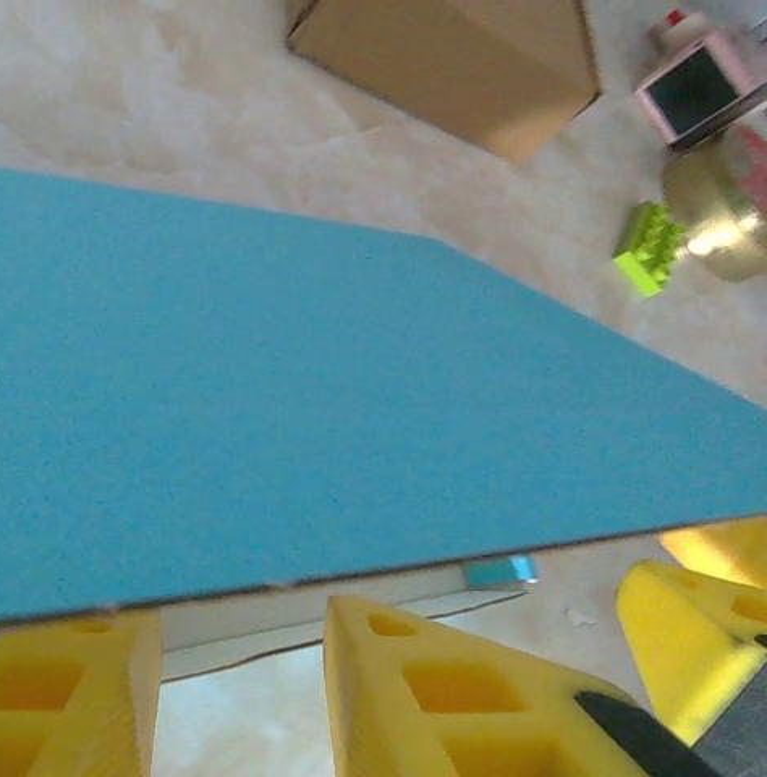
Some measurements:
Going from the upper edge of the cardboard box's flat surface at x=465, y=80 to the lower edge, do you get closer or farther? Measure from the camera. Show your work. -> Normal (right, down, forward): (0.09, 0.89, -0.44)
Result: Farther
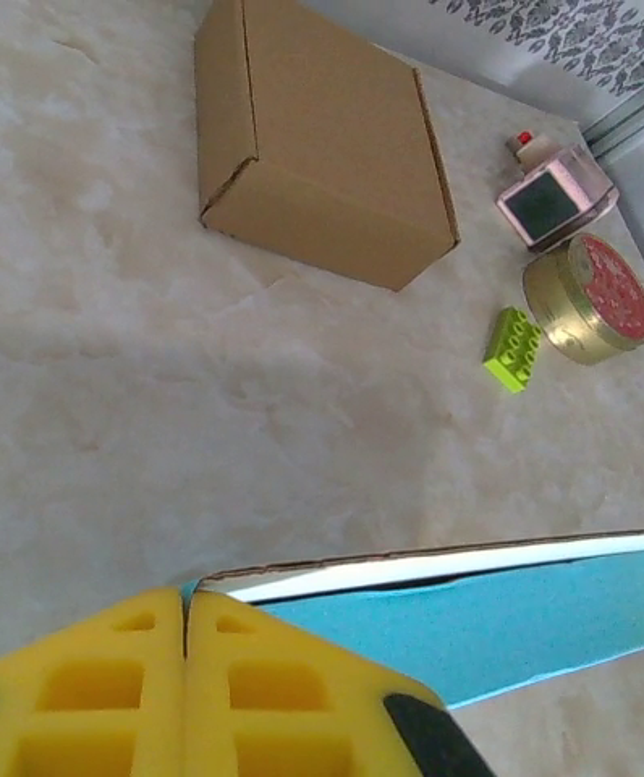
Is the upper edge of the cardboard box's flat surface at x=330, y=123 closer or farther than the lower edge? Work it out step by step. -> Normal (right, down, forward): (0.63, -0.37, -0.68)
Result: Farther
